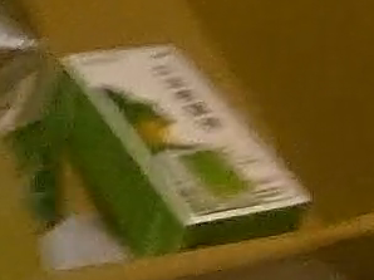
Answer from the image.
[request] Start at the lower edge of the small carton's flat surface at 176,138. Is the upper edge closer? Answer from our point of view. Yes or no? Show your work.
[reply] Normal (right, down, forward): x=0.23, y=-0.83, z=-0.51
Result: No.
